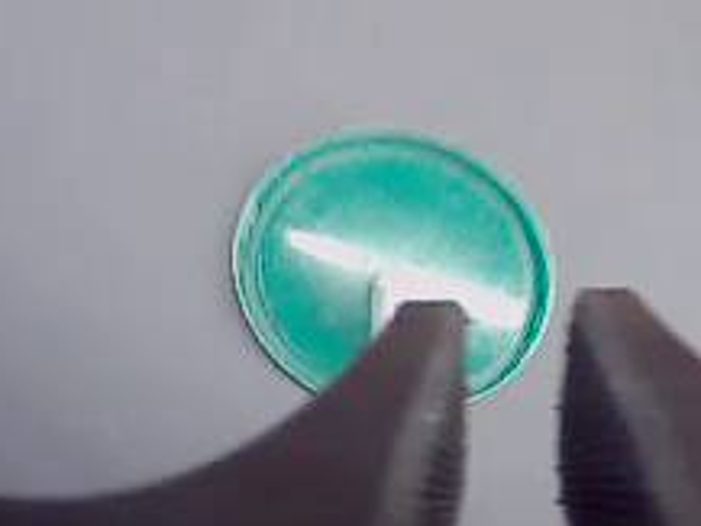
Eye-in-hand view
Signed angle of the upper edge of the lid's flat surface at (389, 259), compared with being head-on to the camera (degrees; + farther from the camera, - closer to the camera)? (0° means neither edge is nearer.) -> 6
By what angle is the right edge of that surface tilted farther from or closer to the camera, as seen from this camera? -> 8 degrees farther.
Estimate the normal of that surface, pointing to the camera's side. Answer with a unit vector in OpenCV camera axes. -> [0.09, -0.09, -0.99]
